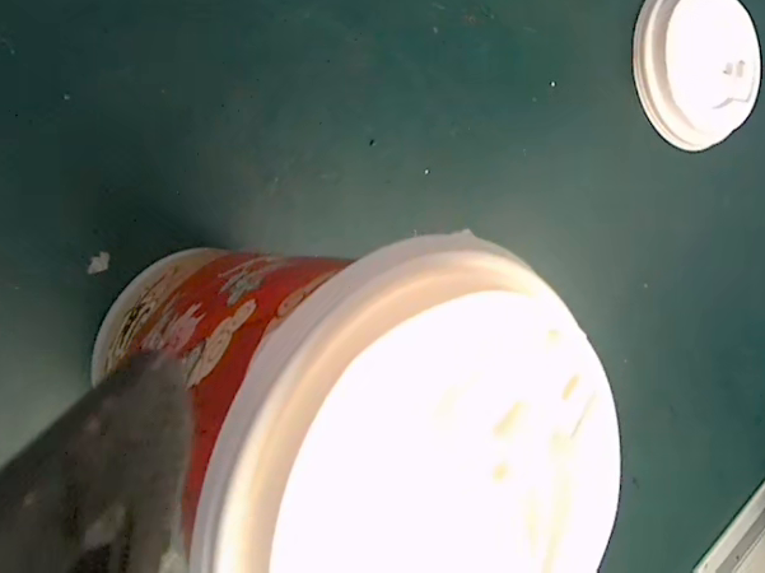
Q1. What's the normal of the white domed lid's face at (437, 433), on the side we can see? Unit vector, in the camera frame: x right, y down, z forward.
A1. x=0.36, y=0.21, z=-0.91

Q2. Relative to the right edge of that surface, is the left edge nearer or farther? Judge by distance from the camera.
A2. nearer

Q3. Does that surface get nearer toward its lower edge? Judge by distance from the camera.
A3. no

